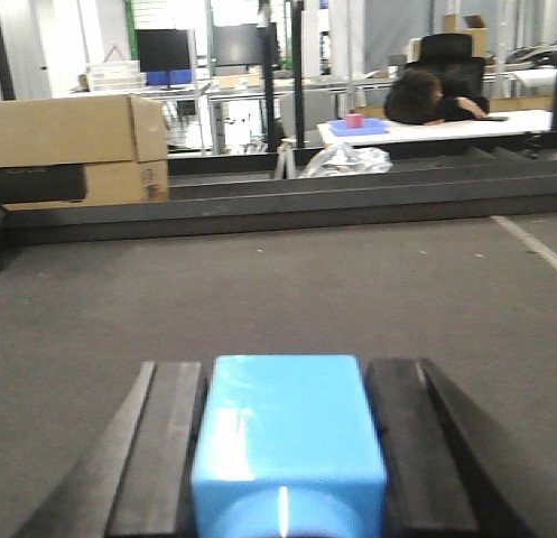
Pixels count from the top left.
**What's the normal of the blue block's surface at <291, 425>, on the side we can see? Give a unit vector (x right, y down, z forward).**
[0.00, -0.92, -0.40]

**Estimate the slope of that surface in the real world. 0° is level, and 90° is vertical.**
4°

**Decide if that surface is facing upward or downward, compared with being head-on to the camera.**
up

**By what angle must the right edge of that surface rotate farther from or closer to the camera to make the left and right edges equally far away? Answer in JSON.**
{"turn": "closer", "degrees": 1}

